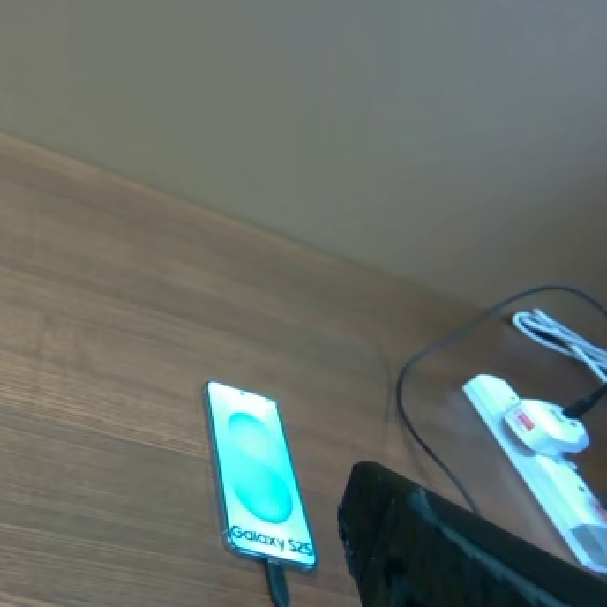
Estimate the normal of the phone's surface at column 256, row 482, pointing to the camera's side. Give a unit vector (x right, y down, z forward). (0.56, -0.69, -0.46)
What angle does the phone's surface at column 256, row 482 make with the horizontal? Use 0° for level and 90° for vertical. 1 deg
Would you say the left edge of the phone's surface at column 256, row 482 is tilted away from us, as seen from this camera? No
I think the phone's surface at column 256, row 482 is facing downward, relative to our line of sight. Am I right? No
